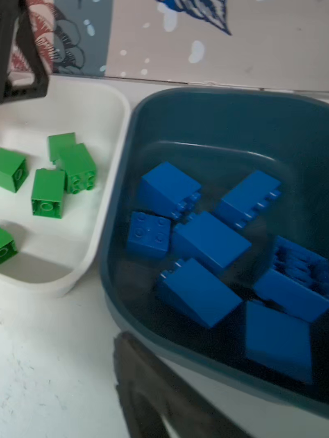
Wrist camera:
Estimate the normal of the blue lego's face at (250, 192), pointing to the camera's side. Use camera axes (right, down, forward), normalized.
x=0.25, y=-0.52, z=-0.82
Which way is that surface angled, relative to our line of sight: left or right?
right
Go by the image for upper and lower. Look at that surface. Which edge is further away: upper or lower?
the upper edge
